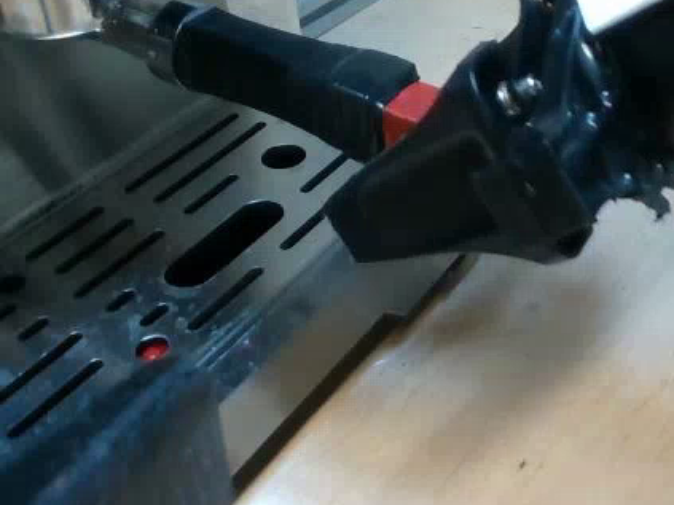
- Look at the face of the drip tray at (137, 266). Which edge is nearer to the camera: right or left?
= right
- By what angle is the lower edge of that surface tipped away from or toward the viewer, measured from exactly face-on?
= toward by 51 deg
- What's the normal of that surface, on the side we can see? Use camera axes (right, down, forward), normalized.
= (-0.09, -0.77, -0.63)
